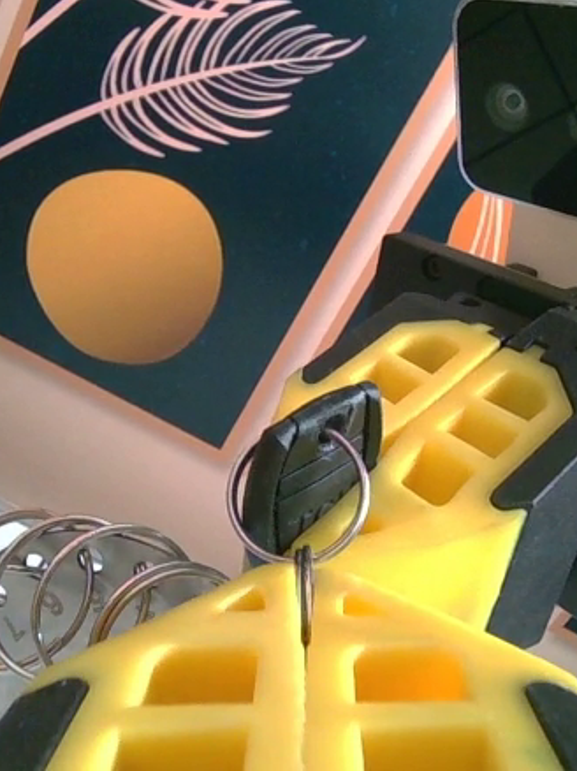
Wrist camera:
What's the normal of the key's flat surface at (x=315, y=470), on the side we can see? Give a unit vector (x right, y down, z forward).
(0.69, 0.37, -0.62)
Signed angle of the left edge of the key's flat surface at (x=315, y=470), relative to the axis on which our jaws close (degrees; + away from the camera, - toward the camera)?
-44
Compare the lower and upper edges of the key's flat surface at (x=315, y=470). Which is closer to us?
The upper edge.
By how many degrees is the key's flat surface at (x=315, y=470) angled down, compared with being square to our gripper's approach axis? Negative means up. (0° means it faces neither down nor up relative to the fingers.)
2
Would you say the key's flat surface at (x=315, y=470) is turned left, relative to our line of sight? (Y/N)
N
